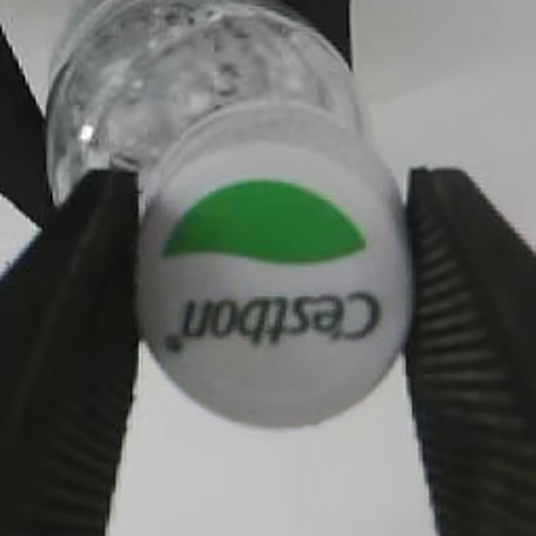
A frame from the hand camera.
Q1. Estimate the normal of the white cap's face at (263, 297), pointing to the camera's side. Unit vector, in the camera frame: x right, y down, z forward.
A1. (-0.12, 0.33, -0.94)

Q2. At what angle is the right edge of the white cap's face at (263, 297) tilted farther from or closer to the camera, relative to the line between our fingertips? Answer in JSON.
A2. {"direction": "closer", "degrees": 8}

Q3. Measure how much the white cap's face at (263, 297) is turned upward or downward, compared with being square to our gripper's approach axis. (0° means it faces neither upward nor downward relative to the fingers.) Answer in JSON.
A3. {"direction": "up", "degrees": 18}

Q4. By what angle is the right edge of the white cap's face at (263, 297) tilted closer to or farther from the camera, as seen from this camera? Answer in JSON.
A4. {"direction": "closer", "degrees": 8}

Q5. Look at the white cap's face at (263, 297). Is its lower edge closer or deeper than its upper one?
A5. Deeper

